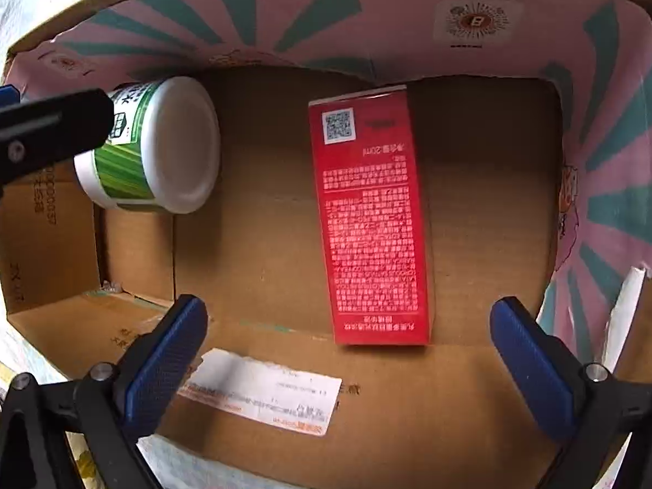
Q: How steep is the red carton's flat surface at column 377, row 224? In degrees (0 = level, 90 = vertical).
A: 5 degrees
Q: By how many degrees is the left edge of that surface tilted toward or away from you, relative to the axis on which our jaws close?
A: away from me by 17 degrees
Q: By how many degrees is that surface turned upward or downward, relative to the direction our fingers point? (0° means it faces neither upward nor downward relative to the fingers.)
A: upward by 10 degrees
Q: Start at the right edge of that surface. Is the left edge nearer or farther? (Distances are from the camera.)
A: farther
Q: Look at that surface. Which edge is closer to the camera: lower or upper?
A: the upper edge
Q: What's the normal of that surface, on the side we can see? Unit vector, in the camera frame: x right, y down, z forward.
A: (-0.35, 0.19, -0.92)
